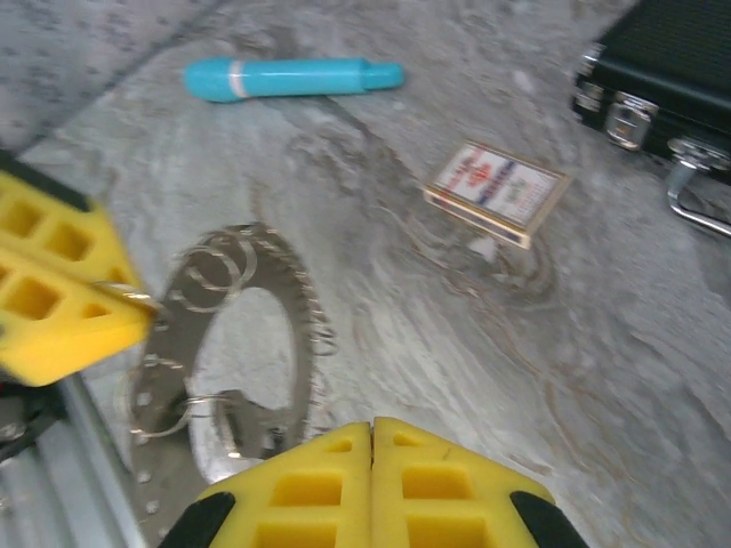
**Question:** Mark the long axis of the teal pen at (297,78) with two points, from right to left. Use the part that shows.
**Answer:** (403,75) and (184,81)

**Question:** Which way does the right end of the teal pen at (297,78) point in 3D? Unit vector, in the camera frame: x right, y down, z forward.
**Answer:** [0.96, 0.09, -0.26]

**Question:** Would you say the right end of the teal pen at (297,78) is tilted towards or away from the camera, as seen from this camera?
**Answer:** Towards the camera

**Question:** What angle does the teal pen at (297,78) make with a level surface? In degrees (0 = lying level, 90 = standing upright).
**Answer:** 4°

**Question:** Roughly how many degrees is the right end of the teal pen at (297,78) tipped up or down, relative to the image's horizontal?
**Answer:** Up by 1°

